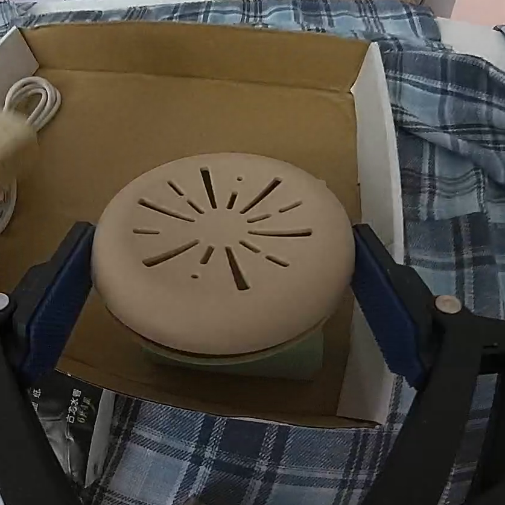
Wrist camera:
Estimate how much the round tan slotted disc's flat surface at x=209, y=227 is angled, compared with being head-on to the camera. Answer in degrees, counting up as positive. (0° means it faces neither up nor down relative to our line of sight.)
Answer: 43
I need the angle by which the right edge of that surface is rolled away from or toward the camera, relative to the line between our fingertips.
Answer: Toward by 2 degrees.
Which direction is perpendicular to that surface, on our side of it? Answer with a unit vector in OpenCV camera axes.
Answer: (0.03, -0.64, -0.77)
